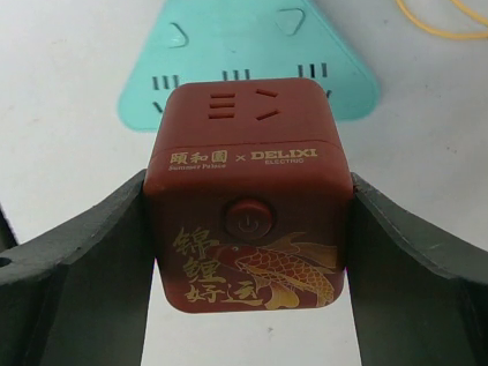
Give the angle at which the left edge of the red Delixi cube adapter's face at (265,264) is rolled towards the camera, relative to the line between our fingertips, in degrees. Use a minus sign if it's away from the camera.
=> 1
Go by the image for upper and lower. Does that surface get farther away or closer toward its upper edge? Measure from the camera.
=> closer
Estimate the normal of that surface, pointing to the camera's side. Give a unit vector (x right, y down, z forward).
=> (-0.01, 0.56, -0.83)
